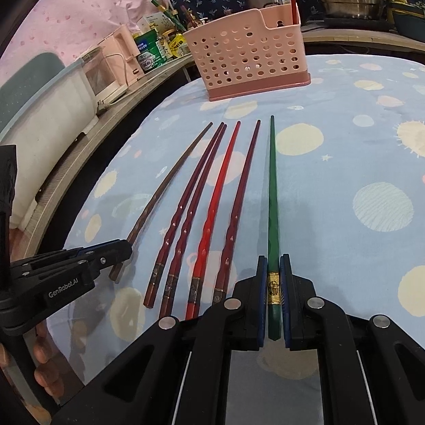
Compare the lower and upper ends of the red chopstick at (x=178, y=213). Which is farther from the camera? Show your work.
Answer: Ends: lower (x=147, y=307); upper (x=223, y=122)
Axis, upper to lower (right, down, forward): [-0.29, 0.84, -0.47]
Result: The upper end
